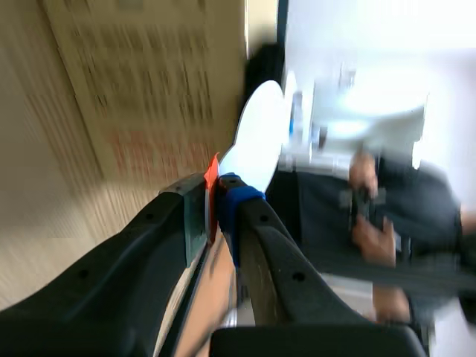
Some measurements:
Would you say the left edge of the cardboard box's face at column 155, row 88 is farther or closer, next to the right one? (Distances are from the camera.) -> farther
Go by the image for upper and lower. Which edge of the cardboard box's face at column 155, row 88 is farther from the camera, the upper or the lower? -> the lower edge
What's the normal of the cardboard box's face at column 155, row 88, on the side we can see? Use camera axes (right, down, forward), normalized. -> [-0.27, 0.58, -0.77]
